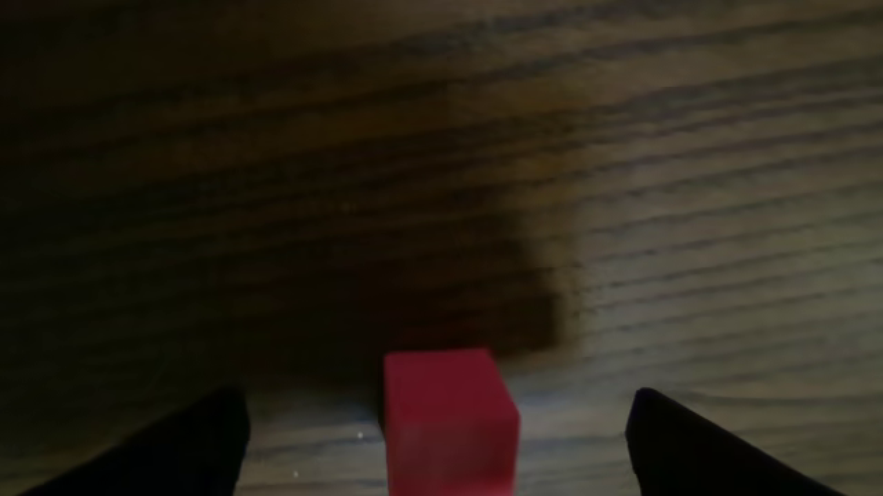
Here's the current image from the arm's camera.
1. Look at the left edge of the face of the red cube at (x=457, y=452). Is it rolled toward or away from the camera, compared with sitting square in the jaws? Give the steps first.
Normal (right, down, forward): x=0.15, y=0.21, z=-0.97
Line between the fingertips: x=1.00, y=0.01, z=-0.04
Result: toward the camera
